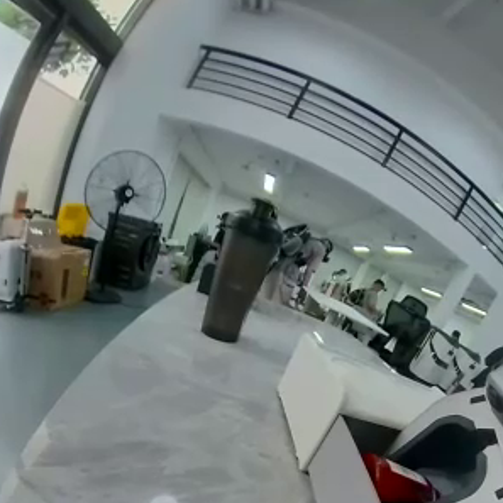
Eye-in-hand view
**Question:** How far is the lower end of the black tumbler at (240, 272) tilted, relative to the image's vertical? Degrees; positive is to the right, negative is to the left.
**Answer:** -20

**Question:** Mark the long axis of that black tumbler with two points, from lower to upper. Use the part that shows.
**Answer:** (217, 340) and (267, 201)

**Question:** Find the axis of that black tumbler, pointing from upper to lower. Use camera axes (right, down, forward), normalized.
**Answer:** x=-0.36, y=0.93, z=0.05

